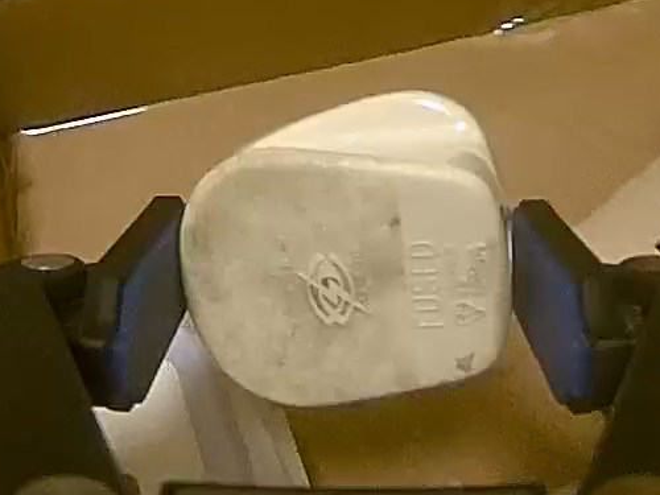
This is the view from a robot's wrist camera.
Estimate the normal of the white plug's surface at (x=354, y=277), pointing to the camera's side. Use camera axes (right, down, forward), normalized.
x=-0.16, y=0.38, z=-0.91
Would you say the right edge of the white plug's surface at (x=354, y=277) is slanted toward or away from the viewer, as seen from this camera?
Toward the viewer
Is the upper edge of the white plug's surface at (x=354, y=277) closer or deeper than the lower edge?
Closer
